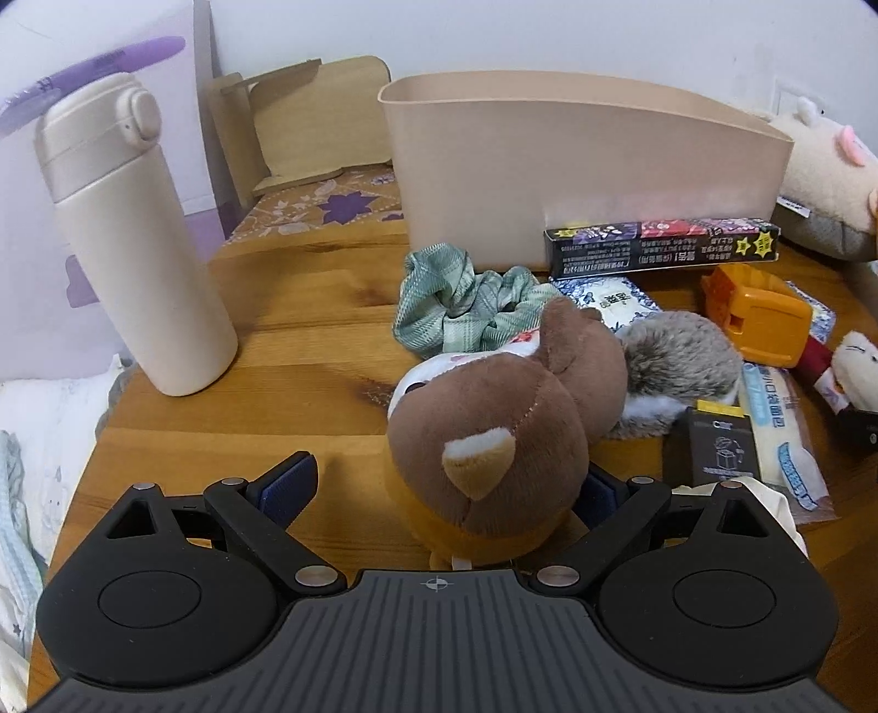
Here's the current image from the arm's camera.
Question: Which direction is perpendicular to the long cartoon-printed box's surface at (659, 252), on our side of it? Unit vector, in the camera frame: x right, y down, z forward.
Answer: [-0.03, 0.64, -0.77]

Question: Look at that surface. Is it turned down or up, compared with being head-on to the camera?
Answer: down

